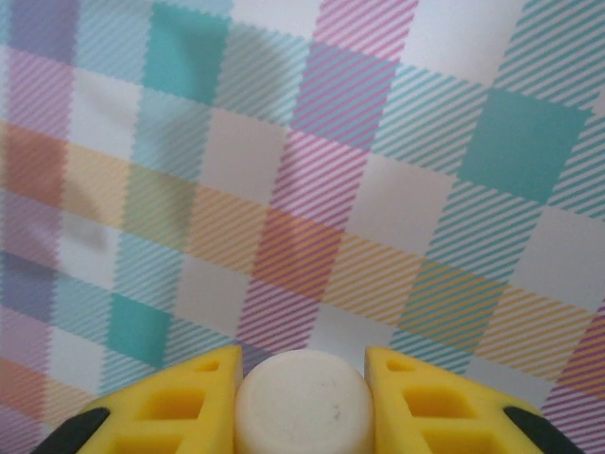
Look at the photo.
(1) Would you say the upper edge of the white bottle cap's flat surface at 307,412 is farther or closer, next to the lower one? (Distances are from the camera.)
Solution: Farther
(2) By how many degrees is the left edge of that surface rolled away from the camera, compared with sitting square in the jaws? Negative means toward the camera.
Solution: -5
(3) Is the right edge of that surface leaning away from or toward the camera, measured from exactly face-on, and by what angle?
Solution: 5 degrees away
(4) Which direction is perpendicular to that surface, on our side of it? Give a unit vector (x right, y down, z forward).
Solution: (0.07, -0.81, -0.58)
